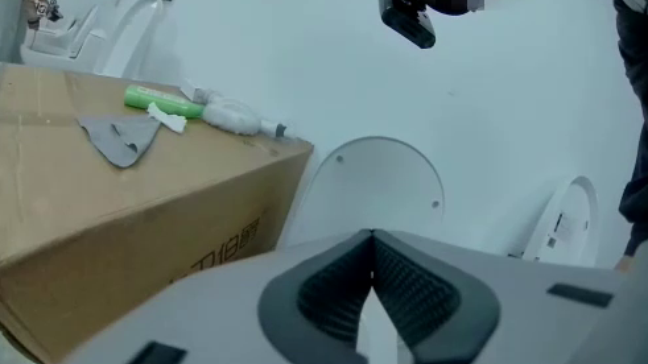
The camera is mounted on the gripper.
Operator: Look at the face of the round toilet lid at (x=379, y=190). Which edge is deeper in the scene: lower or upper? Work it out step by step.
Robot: Normal (right, down, forward): (-0.28, 0.17, -0.94)
Result: Lower.
